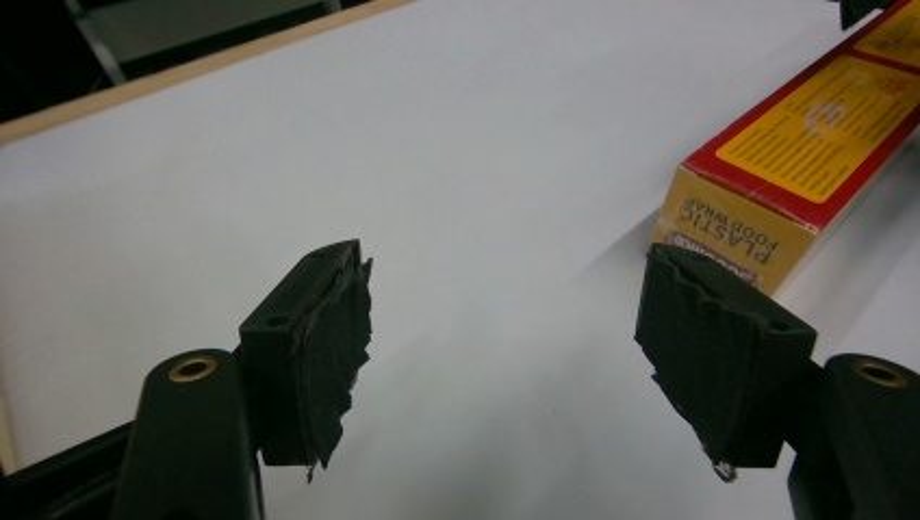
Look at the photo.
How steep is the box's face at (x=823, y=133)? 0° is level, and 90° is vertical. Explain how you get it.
Normal (right, down, forward): [-0.06, -0.67, -0.74]
Up: [-0.06, -0.70, -0.71]
Result: 2 degrees.

